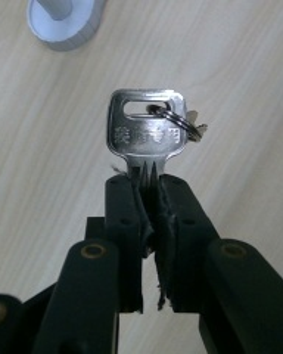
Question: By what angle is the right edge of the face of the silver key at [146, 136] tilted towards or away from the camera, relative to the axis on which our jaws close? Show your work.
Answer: Normal (right, down, forward): [0.00, 0.11, -0.99]
Line between the fingertips: [1.00, 0.01, 0.07]
Result: Towards the camera by 4°.

